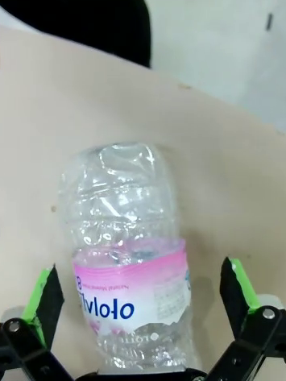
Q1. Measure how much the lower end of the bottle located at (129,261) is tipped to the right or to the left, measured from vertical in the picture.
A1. 10° right

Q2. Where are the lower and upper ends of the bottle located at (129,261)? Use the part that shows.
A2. (149,377) and (109,145)

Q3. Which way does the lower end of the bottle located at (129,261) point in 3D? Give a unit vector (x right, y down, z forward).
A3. x=0.17, y=0.98, z=-0.11

